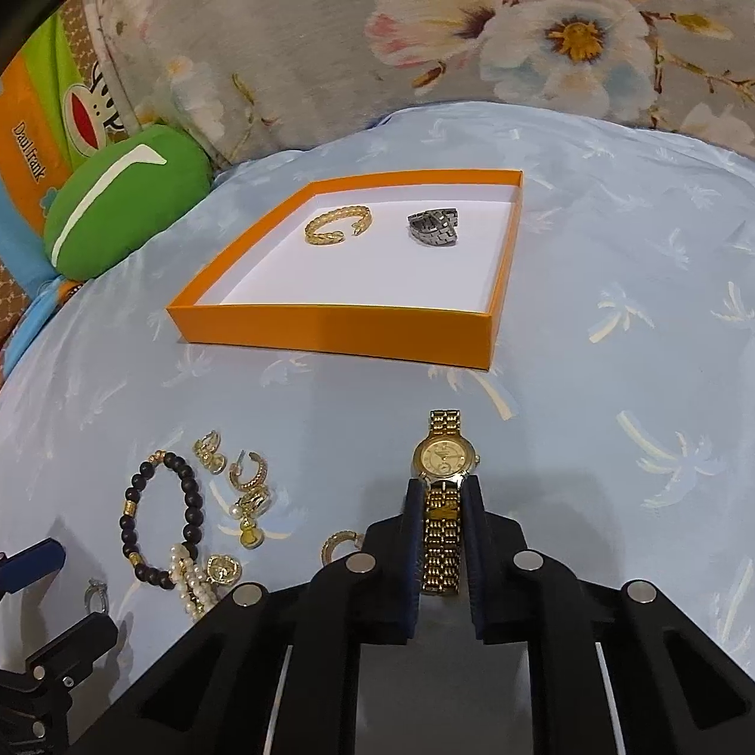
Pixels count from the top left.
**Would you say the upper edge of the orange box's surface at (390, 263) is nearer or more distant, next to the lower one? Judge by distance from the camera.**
more distant

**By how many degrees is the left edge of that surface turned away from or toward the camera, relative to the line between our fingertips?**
away by 6 degrees

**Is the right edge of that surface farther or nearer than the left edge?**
nearer

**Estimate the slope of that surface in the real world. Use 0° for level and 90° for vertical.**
1 degree

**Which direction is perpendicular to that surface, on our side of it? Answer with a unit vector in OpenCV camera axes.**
x=-0.23, y=-0.65, z=-0.73

